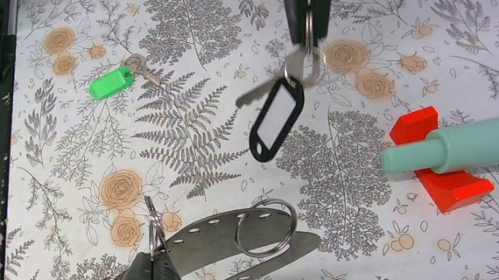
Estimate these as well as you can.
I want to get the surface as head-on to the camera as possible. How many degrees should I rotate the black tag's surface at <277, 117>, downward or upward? turn it upward by 2 degrees
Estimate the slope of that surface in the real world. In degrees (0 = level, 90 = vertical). 60 degrees
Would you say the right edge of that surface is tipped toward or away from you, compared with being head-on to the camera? toward me
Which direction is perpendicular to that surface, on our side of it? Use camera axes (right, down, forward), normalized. x=-0.78, y=0.06, z=-0.63
